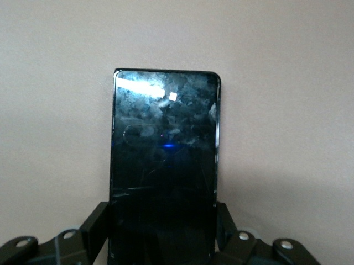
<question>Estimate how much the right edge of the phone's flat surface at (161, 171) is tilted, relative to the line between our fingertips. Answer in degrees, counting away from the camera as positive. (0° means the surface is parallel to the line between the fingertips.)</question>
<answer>-1</answer>
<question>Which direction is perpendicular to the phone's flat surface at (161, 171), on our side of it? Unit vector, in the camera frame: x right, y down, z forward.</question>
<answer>x=-0.01, y=0.00, z=-1.00</answer>
